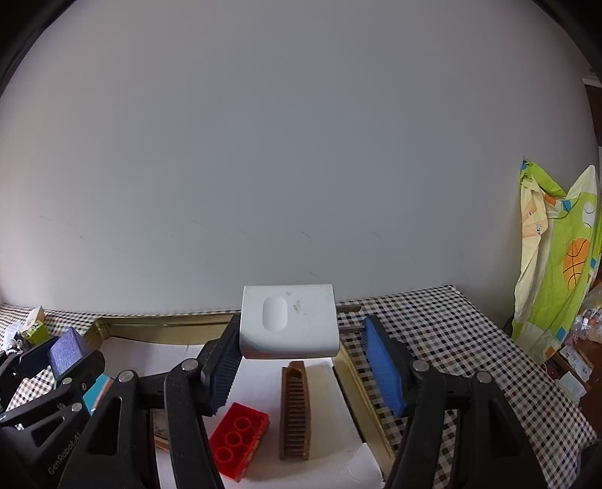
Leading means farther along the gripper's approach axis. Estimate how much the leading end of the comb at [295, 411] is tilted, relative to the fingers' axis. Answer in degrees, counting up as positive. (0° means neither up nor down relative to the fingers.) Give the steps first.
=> Ends: upper [295, 361]; lower [296, 460]
Axis, lower to upper (right, down, forward): [-0.02, -0.36, 0.93]
Fingers: [0.00, -0.20, 0.98]
Result: 10
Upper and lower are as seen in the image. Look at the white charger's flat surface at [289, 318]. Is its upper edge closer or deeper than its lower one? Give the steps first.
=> Normal (right, down, forward): [-0.01, -0.67, -0.74]
Result: deeper
